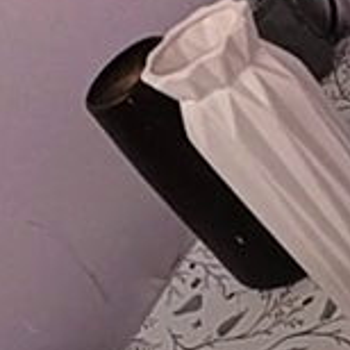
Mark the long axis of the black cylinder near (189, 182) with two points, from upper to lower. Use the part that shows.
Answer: (95, 73) and (282, 292)
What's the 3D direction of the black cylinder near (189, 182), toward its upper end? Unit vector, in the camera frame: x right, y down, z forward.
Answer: [-0.58, -0.68, -0.45]
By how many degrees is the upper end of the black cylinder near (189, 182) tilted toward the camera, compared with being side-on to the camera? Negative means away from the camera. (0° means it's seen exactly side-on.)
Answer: 29
